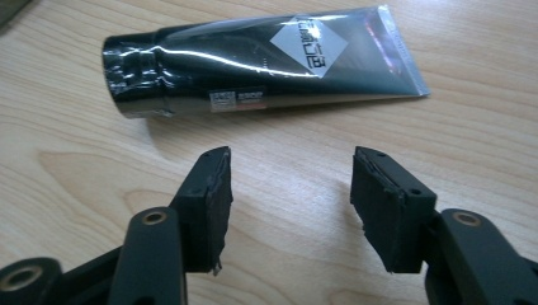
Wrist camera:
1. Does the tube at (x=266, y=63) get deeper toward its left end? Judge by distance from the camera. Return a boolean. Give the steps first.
Ends: left (x=107, y=83); right (x=432, y=44)
Axis, right to left (right, down, forward): [-0.97, 0.18, -0.19]
Result: False
